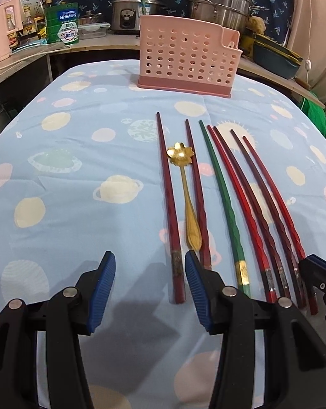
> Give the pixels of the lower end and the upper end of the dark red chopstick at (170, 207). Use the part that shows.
(180, 303) and (157, 112)
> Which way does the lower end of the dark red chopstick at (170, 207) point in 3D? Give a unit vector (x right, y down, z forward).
x=0.08, y=0.83, z=-0.54
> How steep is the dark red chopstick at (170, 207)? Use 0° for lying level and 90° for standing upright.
0°
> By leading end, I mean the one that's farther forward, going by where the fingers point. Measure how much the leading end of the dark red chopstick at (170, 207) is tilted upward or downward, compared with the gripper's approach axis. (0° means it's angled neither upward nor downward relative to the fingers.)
41° up
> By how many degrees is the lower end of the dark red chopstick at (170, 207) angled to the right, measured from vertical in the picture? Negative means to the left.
7
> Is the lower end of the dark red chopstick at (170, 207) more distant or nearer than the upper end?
Nearer
